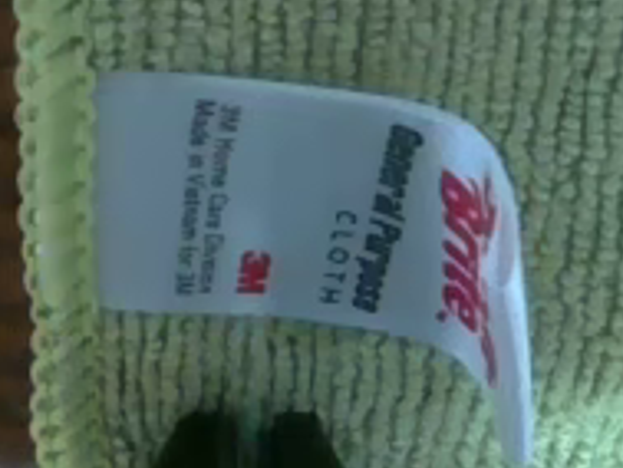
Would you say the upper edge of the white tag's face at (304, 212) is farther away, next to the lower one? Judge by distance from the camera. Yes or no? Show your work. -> Normal (right, down, forward): [0.05, 0.41, -0.91]
Result: no
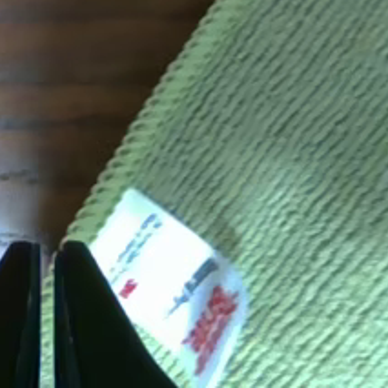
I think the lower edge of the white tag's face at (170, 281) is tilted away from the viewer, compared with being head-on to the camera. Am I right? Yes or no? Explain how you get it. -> Normal (right, down, forward): [0.11, 0.24, -0.96]
Result: yes
